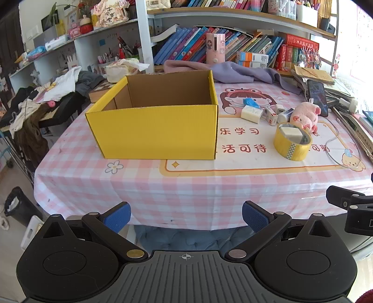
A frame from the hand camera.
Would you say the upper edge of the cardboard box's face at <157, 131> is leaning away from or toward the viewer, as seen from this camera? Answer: toward
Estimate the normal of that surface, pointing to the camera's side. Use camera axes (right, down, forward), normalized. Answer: (-0.02, 0.68, -0.73)
